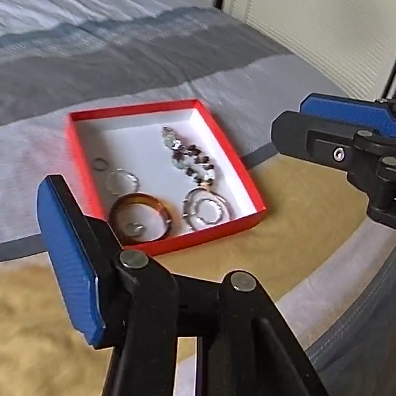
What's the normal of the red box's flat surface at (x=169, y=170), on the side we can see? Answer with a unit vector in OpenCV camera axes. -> (0.34, -0.60, -0.73)
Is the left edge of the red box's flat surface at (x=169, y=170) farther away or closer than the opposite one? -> Closer
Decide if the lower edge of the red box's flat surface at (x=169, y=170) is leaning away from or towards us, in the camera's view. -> Towards us
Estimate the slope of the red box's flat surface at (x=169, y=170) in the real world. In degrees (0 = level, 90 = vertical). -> 4 deg
